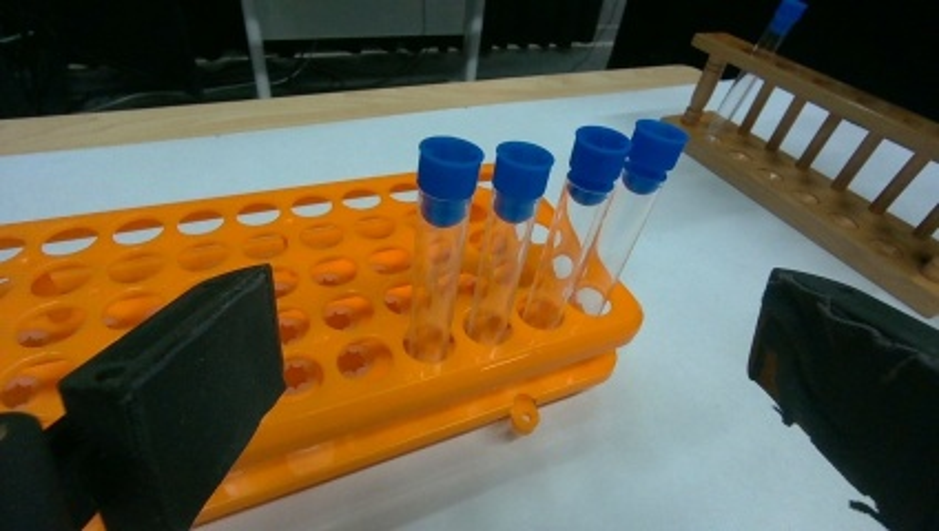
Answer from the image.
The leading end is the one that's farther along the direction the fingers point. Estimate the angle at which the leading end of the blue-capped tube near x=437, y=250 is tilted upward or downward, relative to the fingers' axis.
Down by 66°.
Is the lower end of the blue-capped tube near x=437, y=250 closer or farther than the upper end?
Farther.
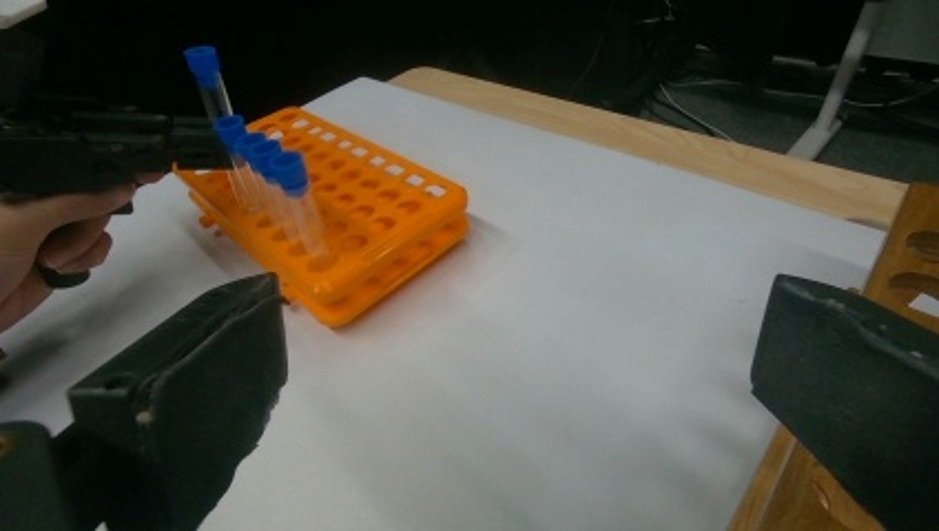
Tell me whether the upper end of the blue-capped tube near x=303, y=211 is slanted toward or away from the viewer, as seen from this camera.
Toward.
